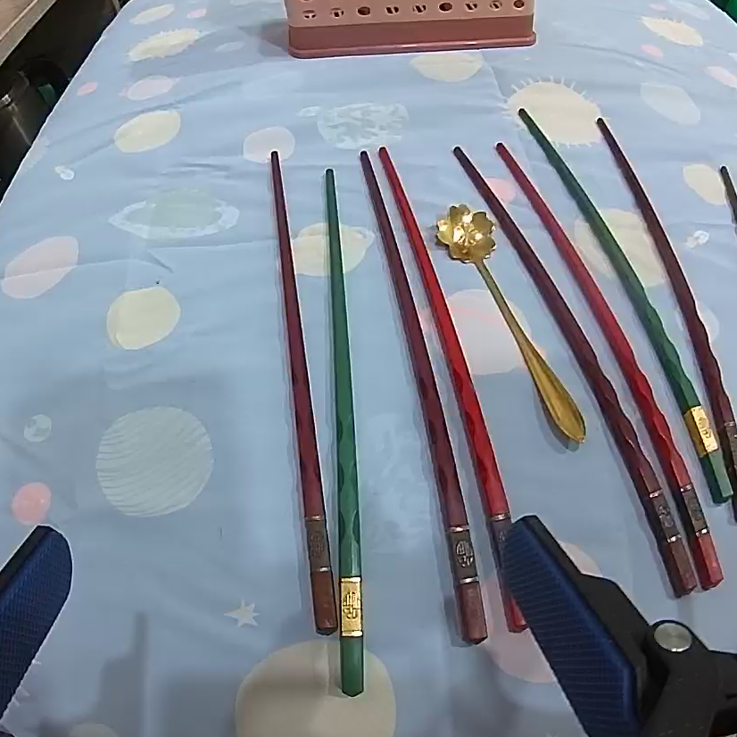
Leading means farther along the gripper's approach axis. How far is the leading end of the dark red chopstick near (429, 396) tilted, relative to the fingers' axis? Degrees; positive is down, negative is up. -43
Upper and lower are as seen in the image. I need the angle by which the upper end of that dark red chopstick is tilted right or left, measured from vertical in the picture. 13 degrees left
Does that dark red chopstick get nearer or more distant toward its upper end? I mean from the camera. More distant
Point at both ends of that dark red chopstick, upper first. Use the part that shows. (361, 152) and (476, 642)
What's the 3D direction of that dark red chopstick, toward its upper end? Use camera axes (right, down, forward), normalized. [-0.16, -0.85, 0.50]
